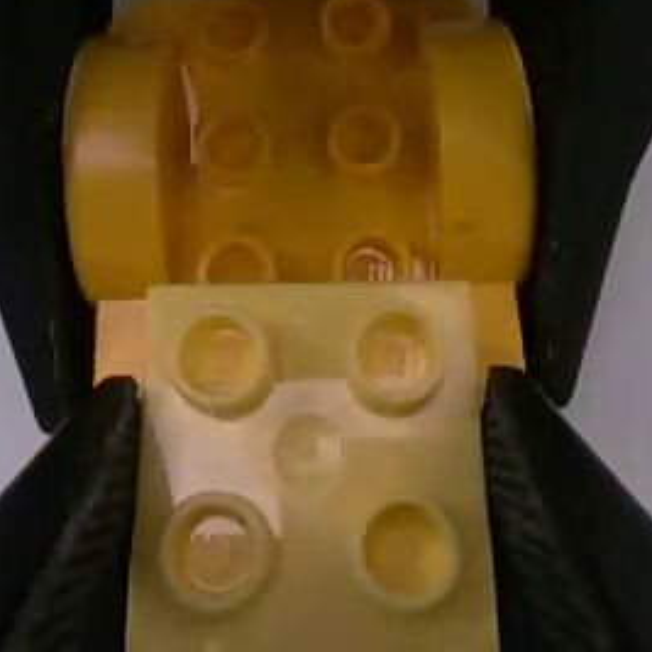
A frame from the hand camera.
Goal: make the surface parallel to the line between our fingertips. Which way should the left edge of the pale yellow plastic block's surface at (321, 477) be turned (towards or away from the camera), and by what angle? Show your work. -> Normal (right, down, forward): [-0.01, -0.10, -0.99]
Line between the fingertips: [1.00, -0.01, 0.00]
Result: turn it 1° towards the camera
